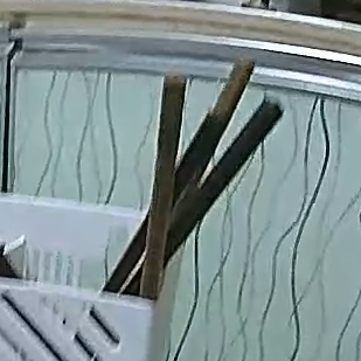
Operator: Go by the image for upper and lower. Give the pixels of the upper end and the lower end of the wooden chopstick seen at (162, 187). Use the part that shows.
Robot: (175, 76) and (148, 299)
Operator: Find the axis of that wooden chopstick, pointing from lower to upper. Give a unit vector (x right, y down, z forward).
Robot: x=0.13, y=-0.80, z=-0.59
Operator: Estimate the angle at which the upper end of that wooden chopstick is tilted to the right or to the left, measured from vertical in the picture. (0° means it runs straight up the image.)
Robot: To the right by 7°
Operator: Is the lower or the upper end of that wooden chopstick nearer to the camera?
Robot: The upper end
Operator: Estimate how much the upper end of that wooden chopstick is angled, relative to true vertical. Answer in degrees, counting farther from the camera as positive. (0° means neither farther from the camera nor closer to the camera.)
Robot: -28
